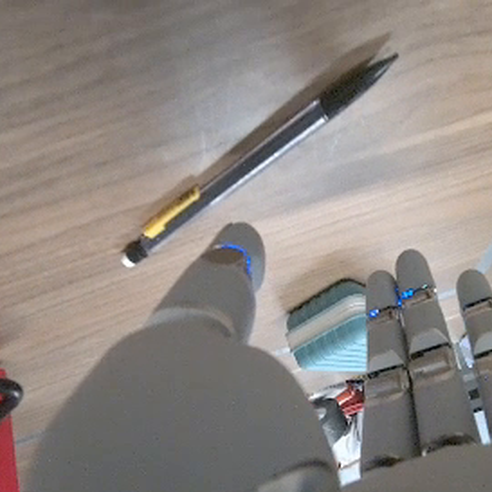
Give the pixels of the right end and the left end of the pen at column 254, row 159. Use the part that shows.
column 395, row 55 and column 119, row 258

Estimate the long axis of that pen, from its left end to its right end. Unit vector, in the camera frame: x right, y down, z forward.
x=0.78, y=-0.48, z=-0.41

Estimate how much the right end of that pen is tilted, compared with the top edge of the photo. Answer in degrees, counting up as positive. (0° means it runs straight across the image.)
36

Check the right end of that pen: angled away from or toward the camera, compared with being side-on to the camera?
Toward

